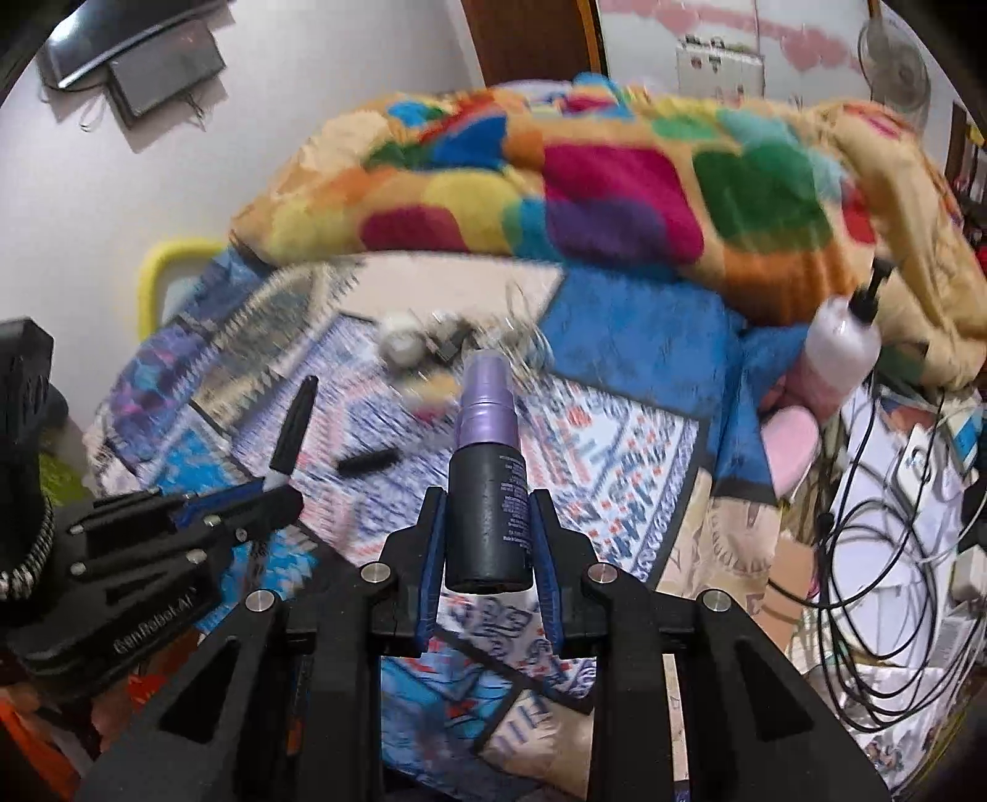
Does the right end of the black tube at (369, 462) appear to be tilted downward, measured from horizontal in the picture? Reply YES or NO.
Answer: NO
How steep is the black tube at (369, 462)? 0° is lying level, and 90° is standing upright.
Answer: 3 degrees
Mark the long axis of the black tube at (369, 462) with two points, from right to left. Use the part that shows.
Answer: (402, 454) and (336, 469)
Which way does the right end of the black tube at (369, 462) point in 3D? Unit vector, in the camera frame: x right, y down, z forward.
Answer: [0.97, -0.25, -0.01]
